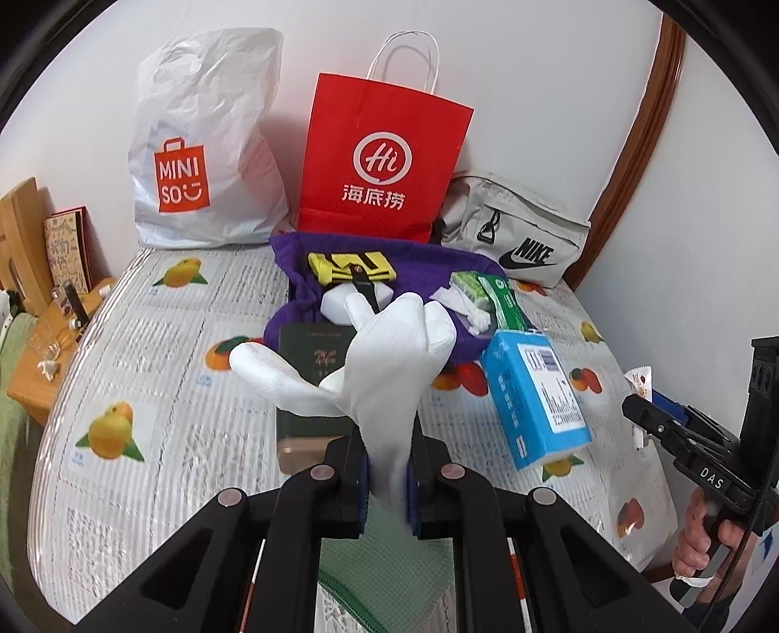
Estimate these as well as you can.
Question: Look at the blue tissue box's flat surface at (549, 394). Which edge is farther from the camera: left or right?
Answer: The right edge

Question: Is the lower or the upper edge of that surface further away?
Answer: The upper edge

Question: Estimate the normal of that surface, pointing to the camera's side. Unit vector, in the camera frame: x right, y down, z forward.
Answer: x=0.26, y=-0.68, z=-0.68

